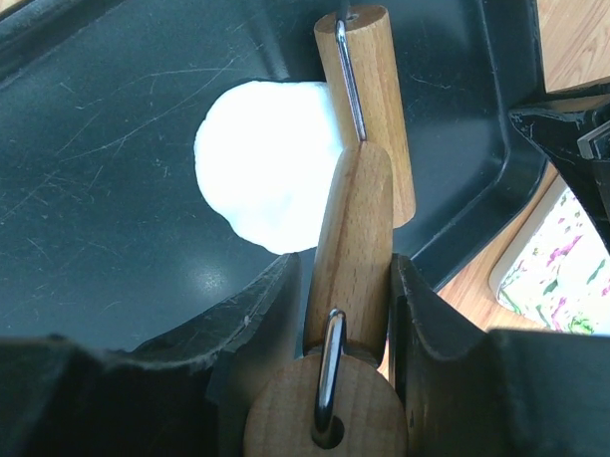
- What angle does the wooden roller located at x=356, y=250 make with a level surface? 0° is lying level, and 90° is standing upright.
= 50 deg
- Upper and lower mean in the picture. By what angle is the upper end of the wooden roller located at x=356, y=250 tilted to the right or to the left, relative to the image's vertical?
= right by 4 deg
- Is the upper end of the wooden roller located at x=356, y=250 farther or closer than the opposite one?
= farther
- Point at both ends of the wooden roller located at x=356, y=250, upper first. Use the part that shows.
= x=364, y=143 and x=348, y=362
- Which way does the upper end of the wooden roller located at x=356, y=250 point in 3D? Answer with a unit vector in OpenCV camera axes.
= (0.14, -0.76, 0.64)
